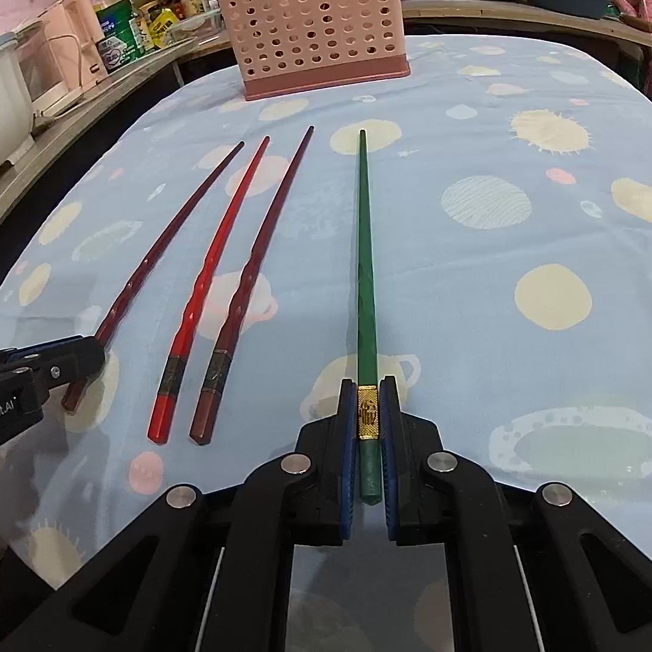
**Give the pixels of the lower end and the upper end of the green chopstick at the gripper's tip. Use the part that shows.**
(371,505) and (361,130)

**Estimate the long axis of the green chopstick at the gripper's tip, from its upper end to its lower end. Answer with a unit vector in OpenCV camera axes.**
x=-0.05, y=0.79, z=-0.61

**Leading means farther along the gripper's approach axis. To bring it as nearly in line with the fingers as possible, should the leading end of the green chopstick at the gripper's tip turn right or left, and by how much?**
Turn it right by 2°.

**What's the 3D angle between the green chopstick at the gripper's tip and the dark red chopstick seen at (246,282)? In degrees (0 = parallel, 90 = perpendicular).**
7°.

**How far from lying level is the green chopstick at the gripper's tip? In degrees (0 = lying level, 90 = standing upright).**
3°.

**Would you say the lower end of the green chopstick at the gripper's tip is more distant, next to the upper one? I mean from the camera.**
Nope.

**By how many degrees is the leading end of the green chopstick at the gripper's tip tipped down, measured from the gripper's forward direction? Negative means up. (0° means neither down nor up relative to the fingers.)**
-34

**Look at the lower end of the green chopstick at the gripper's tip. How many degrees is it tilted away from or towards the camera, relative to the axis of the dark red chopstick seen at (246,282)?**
Towards the camera by 4°.

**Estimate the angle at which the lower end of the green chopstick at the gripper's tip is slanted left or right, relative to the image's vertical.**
Right by 1°.

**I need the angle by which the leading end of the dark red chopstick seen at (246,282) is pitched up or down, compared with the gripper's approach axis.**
Up by 37°.

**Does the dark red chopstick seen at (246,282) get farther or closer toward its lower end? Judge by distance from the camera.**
Closer.

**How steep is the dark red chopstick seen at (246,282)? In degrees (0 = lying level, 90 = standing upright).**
1°.

